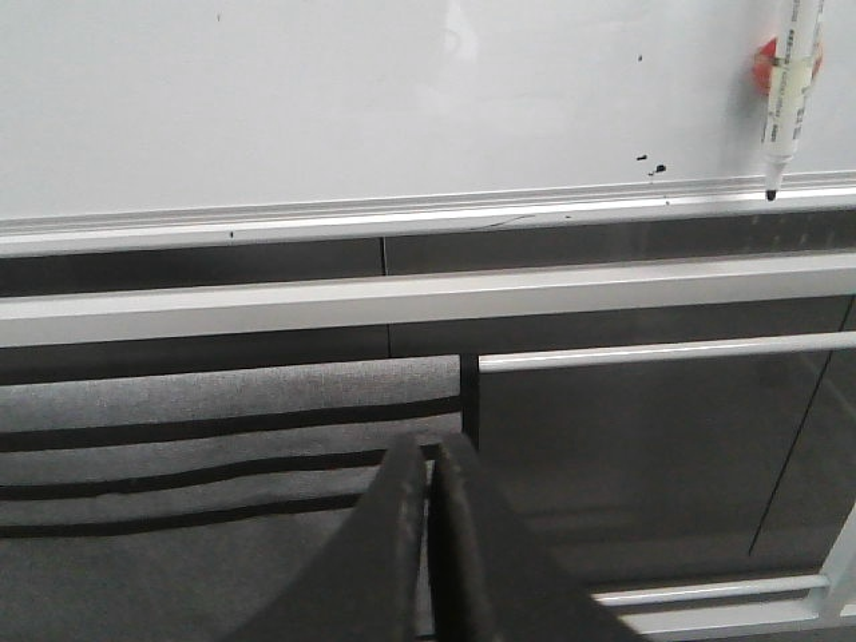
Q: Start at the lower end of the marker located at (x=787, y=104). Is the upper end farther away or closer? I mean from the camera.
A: Closer
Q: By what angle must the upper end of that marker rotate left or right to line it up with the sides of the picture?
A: Turn it 10 degrees left
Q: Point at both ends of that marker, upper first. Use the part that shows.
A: (x=805, y=0) and (x=769, y=200)
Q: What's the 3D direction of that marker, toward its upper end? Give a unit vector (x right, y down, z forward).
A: x=-0.16, y=-0.75, z=-0.64
